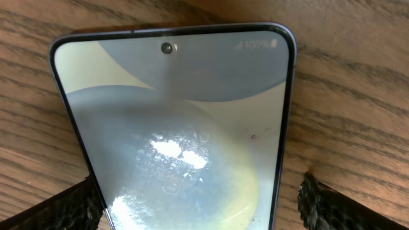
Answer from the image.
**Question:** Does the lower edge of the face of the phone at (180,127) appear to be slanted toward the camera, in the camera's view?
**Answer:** no

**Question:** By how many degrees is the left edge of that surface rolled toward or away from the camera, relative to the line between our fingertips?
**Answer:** 1 degree away from the camera

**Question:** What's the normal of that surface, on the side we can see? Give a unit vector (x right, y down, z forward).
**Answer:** (-0.01, 0.42, -0.91)

